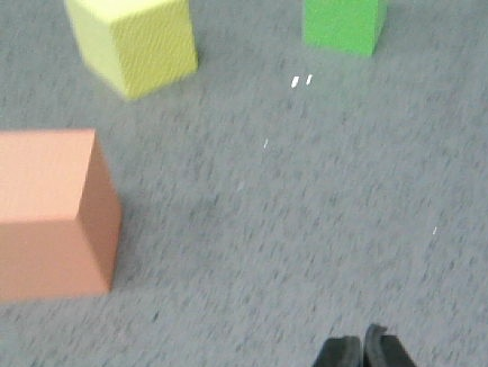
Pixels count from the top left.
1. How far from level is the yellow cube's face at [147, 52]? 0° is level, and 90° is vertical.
89 degrees
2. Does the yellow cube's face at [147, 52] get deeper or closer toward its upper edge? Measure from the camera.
closer
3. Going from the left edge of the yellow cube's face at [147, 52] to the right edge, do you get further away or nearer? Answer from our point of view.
further away
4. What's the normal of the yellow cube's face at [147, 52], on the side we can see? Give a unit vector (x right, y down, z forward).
[0.62, 0.53, -0.58]
